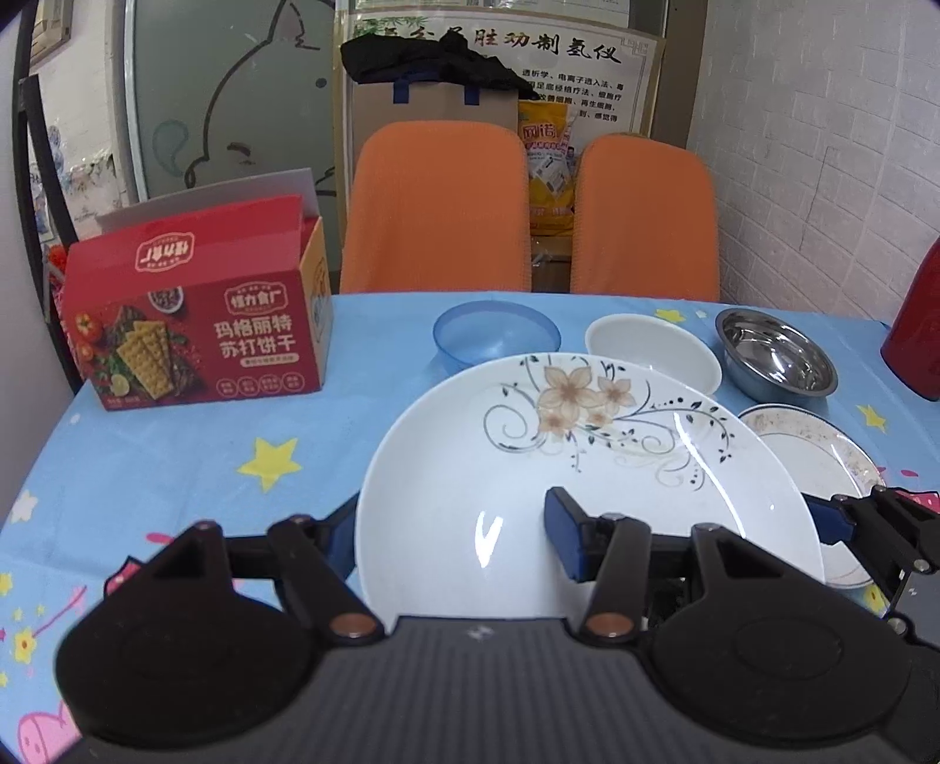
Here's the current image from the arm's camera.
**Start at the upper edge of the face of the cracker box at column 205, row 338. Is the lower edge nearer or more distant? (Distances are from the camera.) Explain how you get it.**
Normal (right, down, forward): x=0.18, y=0.61, z=-0.77
Result: more distant

